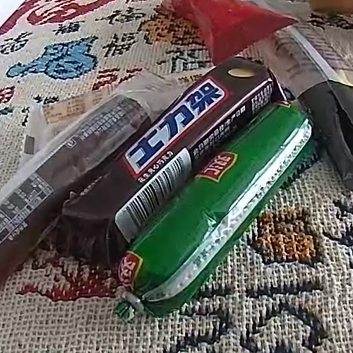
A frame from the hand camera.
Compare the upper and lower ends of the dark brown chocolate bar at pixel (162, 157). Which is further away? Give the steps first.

Ends: lower (71, 260); upper (259, 61)
Axis, upper to lower (right, down, forward): [-0.62, 0.70, -0.36]
Result: the upper end

